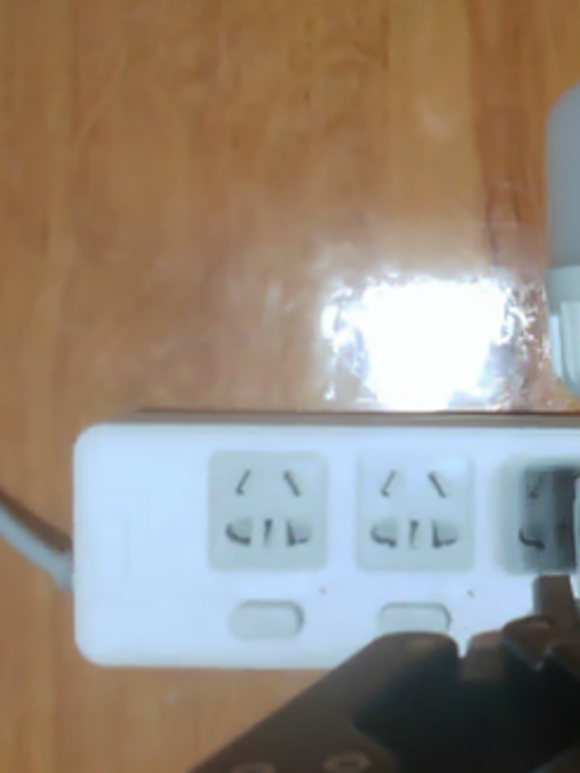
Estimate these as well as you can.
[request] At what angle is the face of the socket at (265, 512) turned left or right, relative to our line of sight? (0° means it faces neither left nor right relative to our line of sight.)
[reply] left by 15 degrees
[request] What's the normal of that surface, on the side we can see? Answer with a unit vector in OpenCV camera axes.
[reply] (-0.24, 0.05, -0.97)
